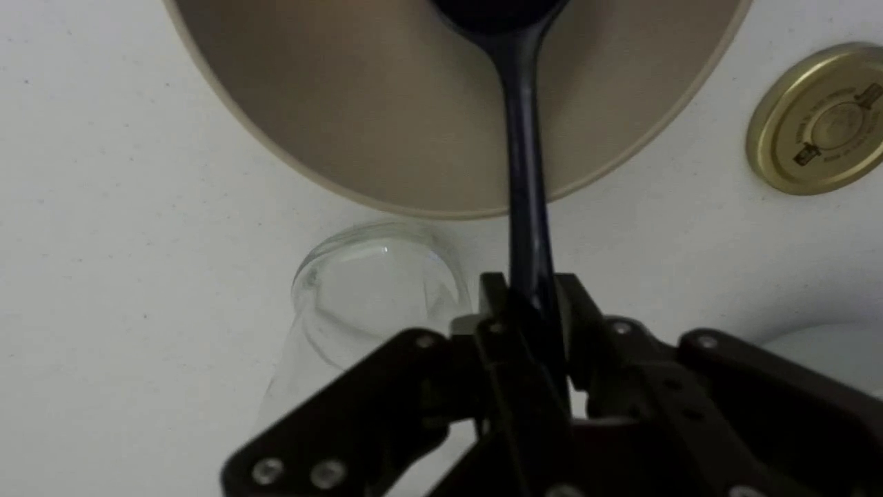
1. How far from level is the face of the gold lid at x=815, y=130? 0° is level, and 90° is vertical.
1 deg
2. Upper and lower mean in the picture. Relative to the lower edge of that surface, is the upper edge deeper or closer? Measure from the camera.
closer
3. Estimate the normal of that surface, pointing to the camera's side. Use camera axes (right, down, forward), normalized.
(0.03, 0.54, -0.84)
